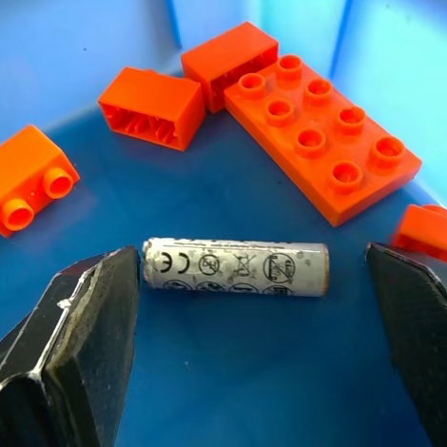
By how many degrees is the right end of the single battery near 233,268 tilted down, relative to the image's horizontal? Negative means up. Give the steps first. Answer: Ends: right 329,269; left 141,266
Result: 1
